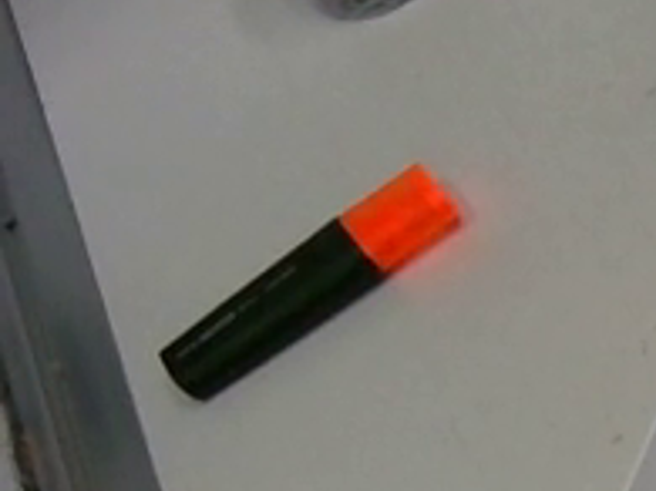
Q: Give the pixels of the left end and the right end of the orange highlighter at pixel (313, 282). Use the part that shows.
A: (179, 384) and (441, 186)
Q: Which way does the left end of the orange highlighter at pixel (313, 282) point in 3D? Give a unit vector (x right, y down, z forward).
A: x=-0.76, y=0.65, z=0.09
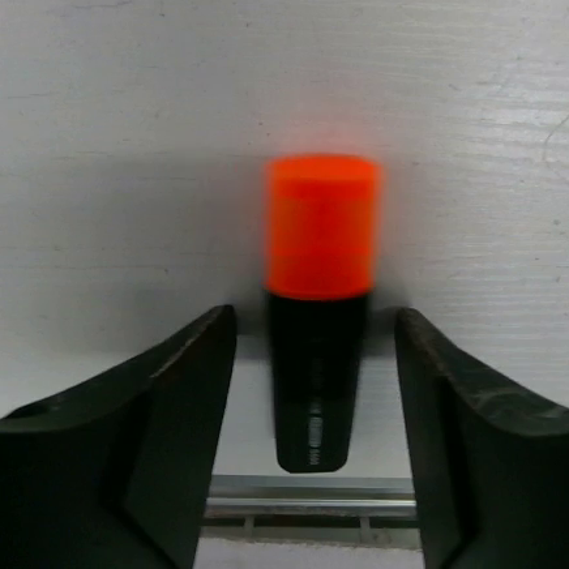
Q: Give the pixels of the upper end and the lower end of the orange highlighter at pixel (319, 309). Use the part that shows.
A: (328, 154) and (309, 472)
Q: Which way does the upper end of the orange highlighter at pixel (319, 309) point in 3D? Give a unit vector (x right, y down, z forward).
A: x=0.02, y=-0.87, z=-0.49
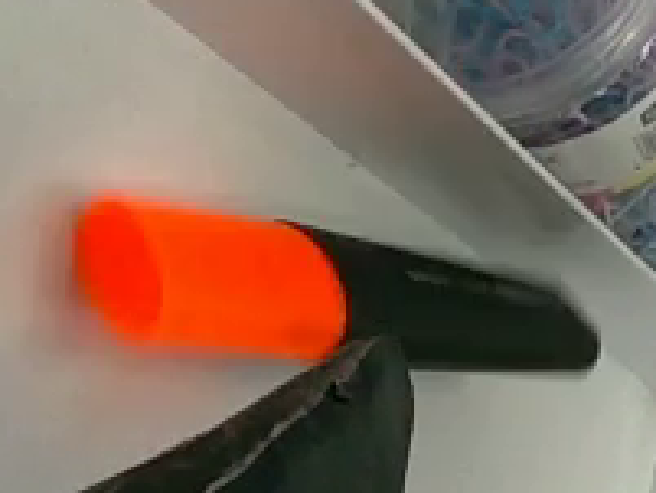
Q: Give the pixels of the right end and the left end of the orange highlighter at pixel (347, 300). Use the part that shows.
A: (601, 336) and (69, 261)
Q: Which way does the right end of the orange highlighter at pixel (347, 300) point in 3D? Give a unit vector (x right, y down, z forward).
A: x=0.71, y=0.14, z=0.69
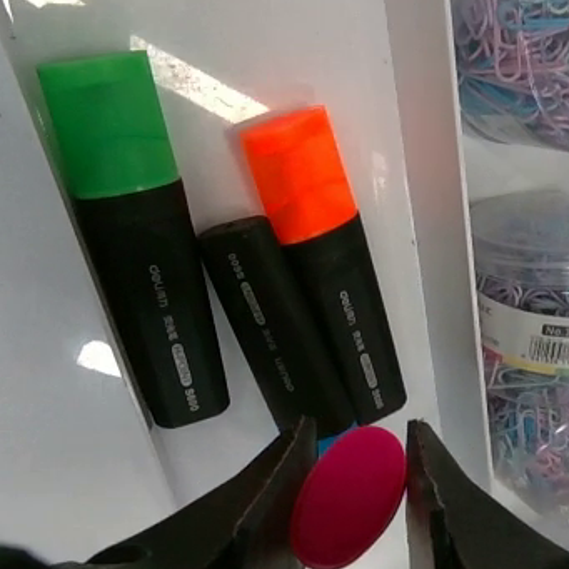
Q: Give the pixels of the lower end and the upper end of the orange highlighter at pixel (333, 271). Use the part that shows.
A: (388, 416) and (275, 117)
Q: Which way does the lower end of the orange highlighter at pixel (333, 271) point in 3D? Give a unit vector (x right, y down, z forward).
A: x=0.36, y=0.89, z=0.26
